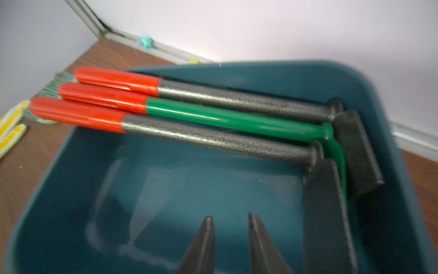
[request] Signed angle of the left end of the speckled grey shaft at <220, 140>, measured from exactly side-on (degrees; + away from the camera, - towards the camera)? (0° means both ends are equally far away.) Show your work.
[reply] Ends: left <122, 119>; right <315, 159>
Axis, right to left (right, down, forward): [-0.98, -0.19, 0.07]
Result: 5
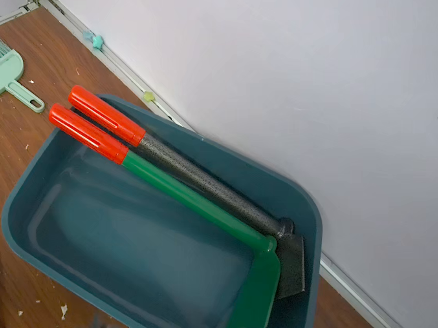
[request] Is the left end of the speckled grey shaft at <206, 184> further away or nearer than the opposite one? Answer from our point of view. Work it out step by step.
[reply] Ends: left <140, 140>; right <285, 238>
Axis, right to left (right, down, forward): [-0.78, -0.56, -0.30]
Result: nearer
